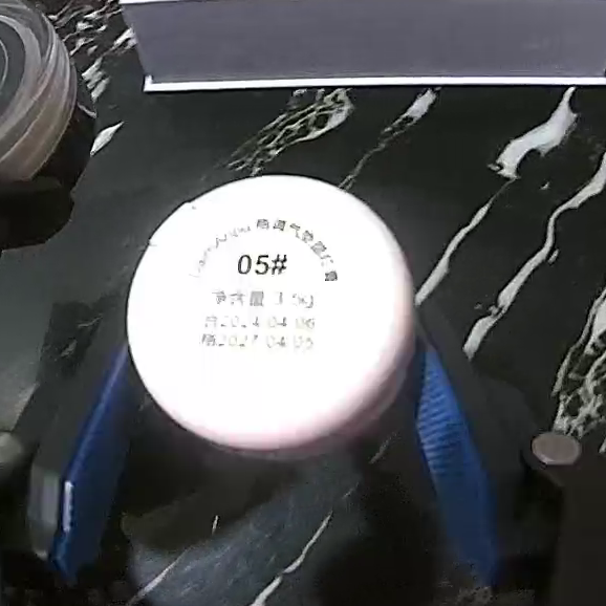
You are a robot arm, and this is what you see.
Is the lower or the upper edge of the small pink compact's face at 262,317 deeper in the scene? the upper edge
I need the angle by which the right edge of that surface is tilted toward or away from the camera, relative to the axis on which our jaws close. toward the camera by 7 deg
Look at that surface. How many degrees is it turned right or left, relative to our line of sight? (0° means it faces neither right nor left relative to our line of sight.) left by 8 deg
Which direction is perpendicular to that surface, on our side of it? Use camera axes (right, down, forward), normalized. [-0.08, -0.30, -0.95]
